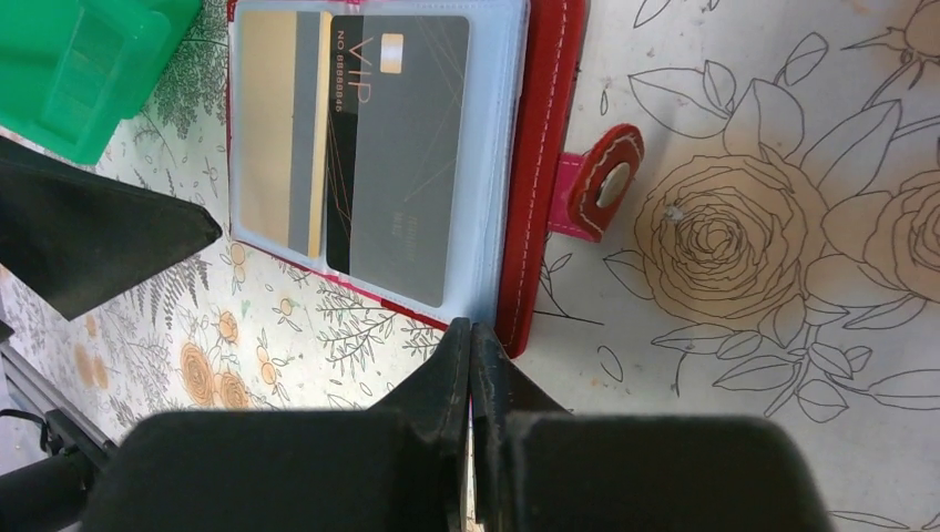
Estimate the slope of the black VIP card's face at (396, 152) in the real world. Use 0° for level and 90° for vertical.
2 degrees
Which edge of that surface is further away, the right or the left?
left
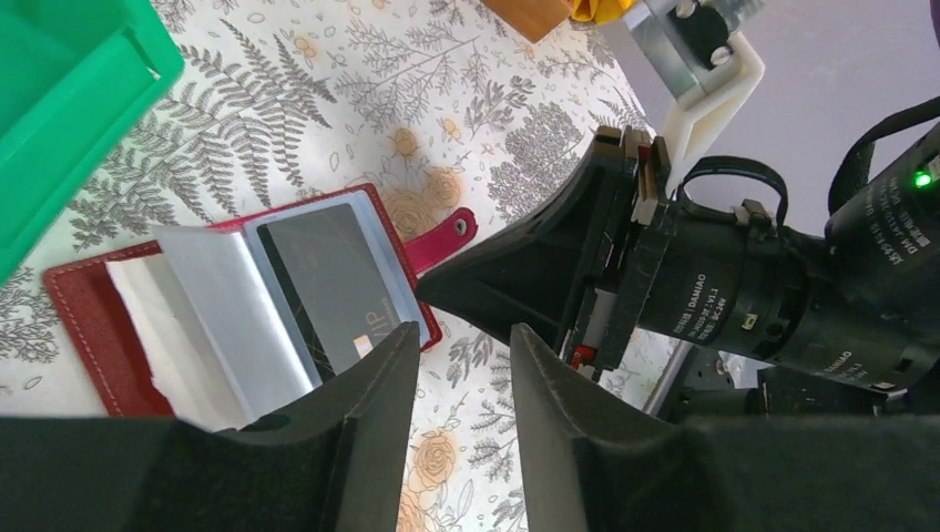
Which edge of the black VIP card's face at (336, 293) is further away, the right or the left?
right
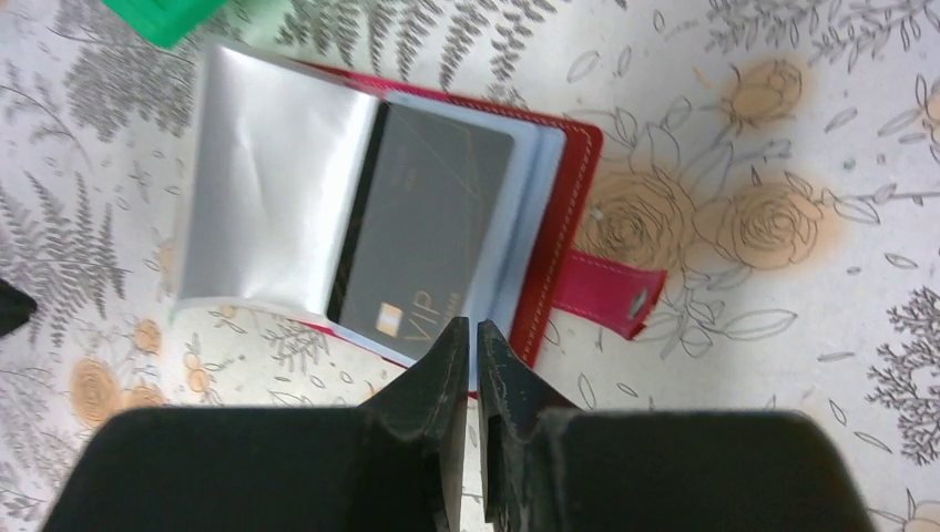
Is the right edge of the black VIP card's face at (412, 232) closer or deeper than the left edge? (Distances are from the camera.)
closer
